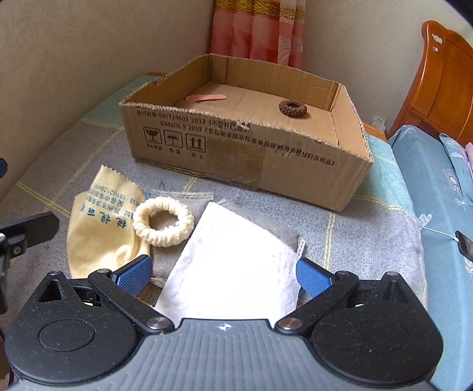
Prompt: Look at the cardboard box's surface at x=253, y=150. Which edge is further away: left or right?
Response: left

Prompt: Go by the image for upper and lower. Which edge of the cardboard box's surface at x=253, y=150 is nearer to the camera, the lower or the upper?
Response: upper

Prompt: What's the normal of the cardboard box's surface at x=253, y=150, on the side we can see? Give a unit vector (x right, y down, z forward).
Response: (-0.25, 0.72, -0.65)

